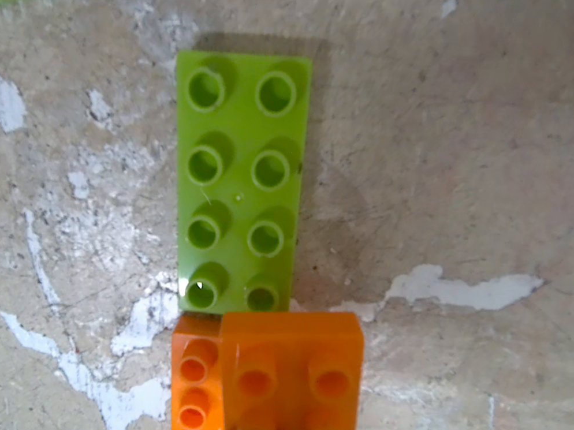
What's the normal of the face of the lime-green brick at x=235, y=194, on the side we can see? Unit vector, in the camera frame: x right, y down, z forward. x=-0.03, y=0.26, z=-0.97
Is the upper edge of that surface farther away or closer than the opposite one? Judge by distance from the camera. Closer.
